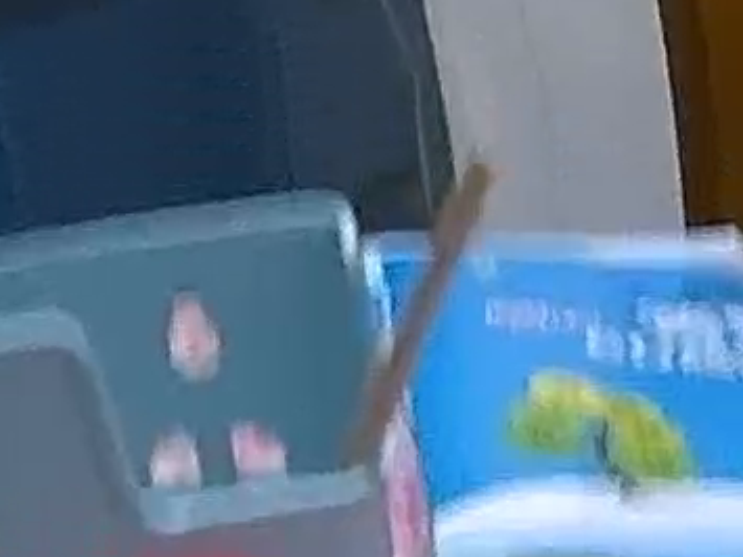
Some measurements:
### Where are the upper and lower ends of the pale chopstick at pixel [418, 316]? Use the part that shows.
[480, 160] and [350, 472]

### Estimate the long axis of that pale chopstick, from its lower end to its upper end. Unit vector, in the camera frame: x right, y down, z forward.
[0.34, -0.82, -0.46]

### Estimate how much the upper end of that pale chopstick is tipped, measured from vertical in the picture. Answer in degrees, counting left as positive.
-23

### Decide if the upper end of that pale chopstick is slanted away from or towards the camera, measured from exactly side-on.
Towards the camera

